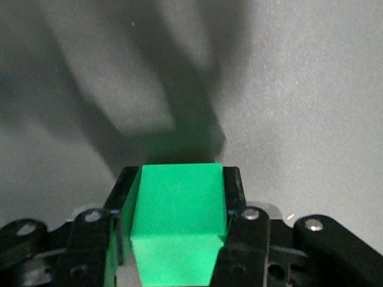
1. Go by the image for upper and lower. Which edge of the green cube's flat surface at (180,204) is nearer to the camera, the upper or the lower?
lower
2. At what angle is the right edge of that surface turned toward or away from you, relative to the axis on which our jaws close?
toward by 1°
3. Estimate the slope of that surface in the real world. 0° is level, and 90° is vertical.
88°
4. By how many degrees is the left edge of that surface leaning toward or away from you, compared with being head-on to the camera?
away by 5°
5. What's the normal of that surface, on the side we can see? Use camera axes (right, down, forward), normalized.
[-0.06, -0.71, -0.70]
